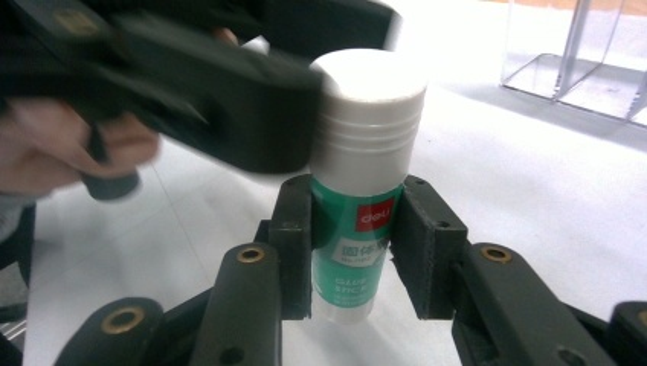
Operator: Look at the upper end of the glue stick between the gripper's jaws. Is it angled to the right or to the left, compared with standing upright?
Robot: to the right
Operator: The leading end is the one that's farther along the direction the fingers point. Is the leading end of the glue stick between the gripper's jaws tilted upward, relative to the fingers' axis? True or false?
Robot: false
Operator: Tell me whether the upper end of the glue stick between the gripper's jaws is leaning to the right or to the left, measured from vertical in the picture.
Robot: to the right
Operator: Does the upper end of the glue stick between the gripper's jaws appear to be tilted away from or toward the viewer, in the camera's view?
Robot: toward the viewer
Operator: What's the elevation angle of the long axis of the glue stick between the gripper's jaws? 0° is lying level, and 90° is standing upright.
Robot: 70 deg
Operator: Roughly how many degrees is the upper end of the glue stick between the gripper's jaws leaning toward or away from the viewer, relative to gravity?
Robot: away from the viewer by 4 deg
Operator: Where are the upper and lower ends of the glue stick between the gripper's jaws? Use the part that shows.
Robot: (383,50) and (337,322)
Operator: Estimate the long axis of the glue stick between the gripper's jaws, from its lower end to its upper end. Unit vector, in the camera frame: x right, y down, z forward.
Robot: [0.06, -0.79, -0.61]
